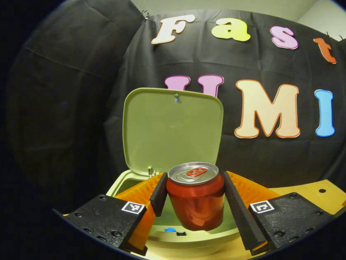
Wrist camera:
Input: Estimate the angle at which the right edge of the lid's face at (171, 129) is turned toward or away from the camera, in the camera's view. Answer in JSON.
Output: {"direction": "away", "degrees": 2}
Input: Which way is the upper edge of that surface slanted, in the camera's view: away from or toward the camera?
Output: Toward.
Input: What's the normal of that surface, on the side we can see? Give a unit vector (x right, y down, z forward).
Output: x=0.04, y=0.28, z=-0.96
